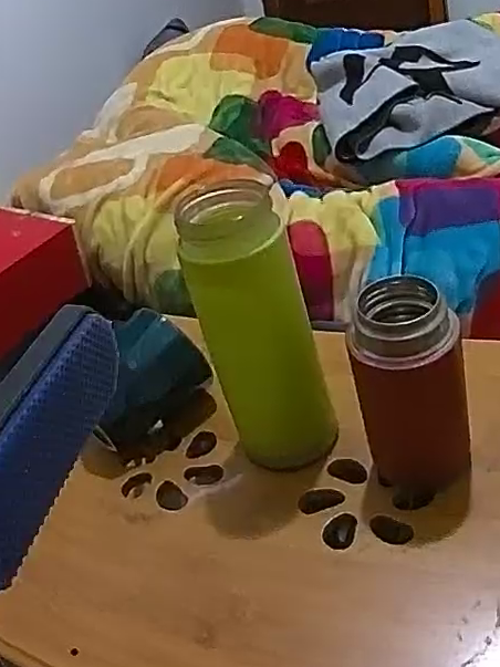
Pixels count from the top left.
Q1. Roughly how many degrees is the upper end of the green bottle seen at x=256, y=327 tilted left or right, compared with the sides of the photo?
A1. left by 18°

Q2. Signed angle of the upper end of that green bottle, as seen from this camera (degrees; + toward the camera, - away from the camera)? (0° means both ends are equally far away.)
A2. 35

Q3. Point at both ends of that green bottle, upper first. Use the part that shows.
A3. x=213, y=187 and x=305, y=464

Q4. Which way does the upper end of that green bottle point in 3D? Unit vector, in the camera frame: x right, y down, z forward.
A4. x=-0.26, y=-0.79, z=-0.56

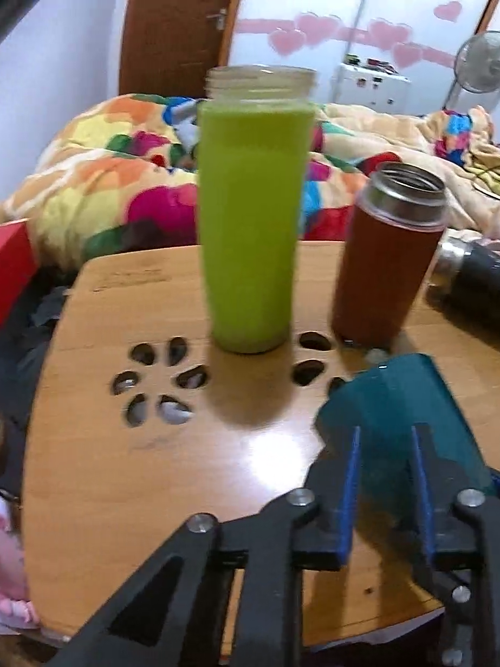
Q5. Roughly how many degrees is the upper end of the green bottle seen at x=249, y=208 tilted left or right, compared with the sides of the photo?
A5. right by 3°

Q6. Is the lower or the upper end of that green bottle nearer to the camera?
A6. upper

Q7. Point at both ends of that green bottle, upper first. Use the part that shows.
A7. x=266, y=66 and x=252, y=353

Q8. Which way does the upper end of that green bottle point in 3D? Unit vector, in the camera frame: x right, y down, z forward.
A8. x=-0.05, y=-0.67, z=-0.74

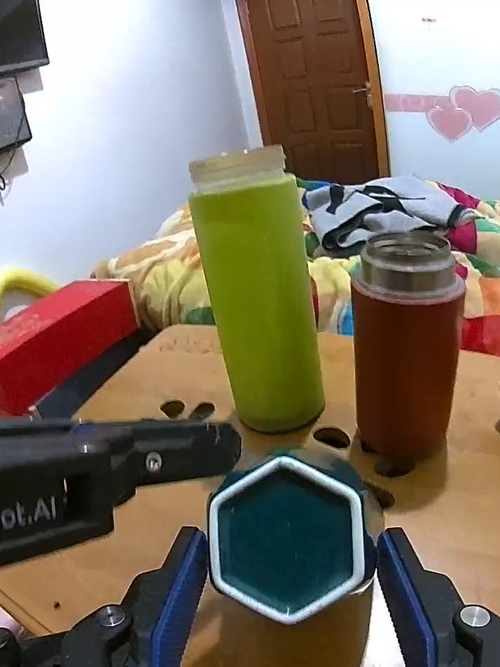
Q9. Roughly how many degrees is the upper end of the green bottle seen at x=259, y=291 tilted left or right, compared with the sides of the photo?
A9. left by 10°

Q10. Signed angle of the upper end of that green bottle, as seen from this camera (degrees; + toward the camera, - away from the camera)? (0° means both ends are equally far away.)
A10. 23

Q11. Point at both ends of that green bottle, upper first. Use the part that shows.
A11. x=234, y=152 and x=284, y=431

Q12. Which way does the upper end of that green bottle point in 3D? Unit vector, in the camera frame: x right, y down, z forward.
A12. x=-0.18, y=-0.88, z=-0.44

